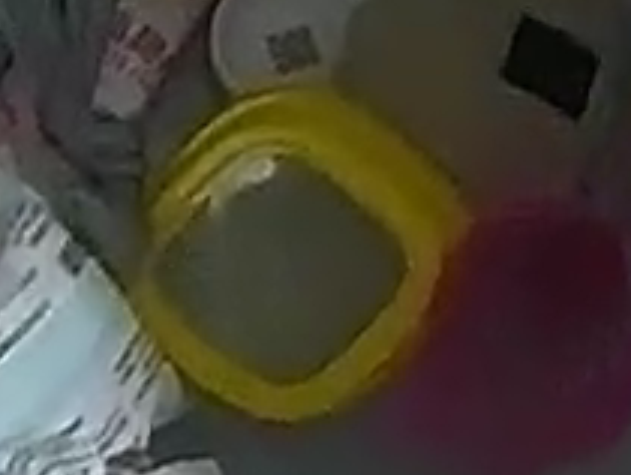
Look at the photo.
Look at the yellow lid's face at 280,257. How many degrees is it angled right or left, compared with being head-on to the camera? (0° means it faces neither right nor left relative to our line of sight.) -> 9° left.
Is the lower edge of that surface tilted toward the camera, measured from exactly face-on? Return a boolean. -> False
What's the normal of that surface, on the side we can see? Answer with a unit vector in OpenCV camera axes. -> (-0.14, 0.17, -0.97)
